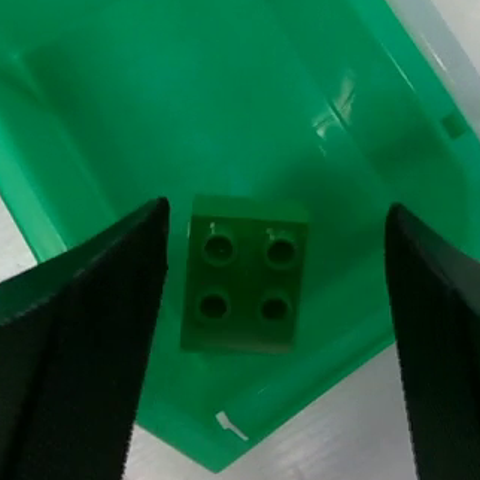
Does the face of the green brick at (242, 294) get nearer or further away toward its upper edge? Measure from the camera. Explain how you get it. Normal (right, down, forward): (0.07, 0.28, -0.96)
Result: nearer
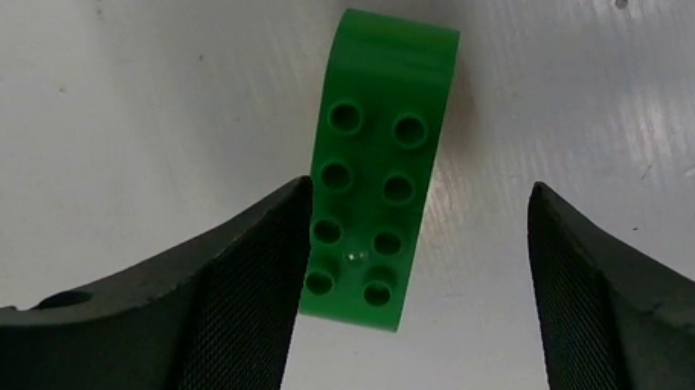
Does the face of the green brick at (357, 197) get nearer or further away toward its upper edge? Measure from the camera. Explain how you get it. Normal (right, down, forward): (-0.14, 0.41, -0.90)
Result: nearer
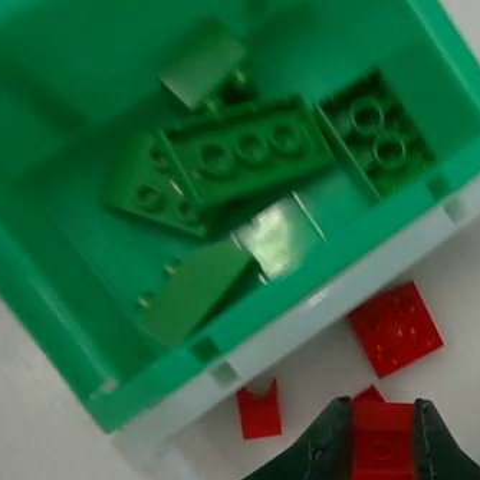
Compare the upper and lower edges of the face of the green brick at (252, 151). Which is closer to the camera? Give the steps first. Normal (right, down, forward): (0.22, -0.25, -0.94)
Result: the lower edge
